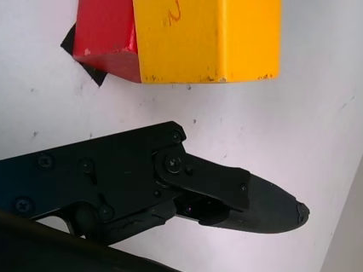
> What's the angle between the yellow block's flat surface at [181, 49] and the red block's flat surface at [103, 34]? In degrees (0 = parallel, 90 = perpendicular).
19°.
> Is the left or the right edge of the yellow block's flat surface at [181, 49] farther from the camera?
Left.
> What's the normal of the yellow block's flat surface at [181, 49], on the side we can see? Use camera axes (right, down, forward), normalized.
x=-0.67, y=0.17, z=-0.72
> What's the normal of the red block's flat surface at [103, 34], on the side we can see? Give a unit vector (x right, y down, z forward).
x=-0.66, y=-0.15, z=-0.74
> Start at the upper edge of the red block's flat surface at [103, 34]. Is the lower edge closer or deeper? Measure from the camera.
Closer.
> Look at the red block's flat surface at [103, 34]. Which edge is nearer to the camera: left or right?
Right.
